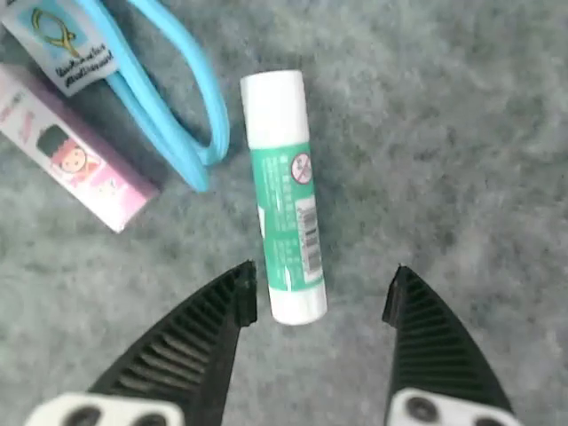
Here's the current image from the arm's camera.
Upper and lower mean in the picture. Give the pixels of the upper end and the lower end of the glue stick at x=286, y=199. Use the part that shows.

x=268, y=71 and x=303, y=324

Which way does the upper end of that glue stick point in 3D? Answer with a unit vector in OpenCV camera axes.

(-0.14, -0.97, -0.19)

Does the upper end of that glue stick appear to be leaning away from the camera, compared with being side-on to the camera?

Nope

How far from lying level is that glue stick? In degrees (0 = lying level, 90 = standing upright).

0°

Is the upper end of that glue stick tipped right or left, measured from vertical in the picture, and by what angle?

Left by 8°

